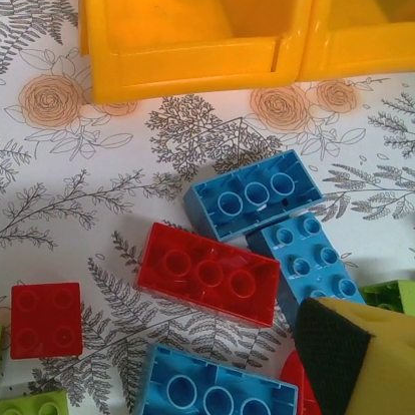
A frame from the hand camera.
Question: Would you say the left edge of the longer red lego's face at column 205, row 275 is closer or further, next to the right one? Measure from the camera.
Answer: Closer

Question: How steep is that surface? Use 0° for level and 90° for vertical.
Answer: 4°

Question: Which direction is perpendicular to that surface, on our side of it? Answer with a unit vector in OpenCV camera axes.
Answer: [0.29, -0.25, -0.92]

